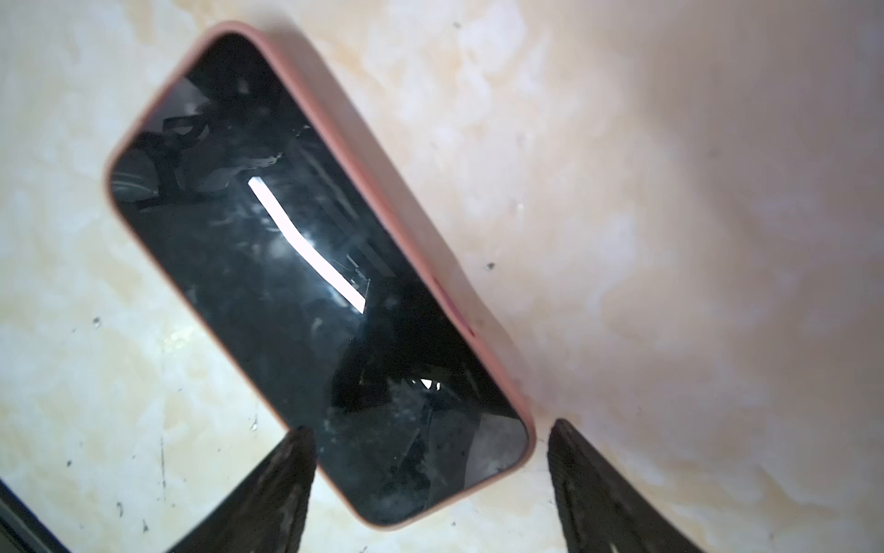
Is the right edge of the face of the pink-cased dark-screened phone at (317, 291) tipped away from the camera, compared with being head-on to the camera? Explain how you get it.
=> Normal (right, down, forward): [-0.12, 0.27, -0.95]
Result: no
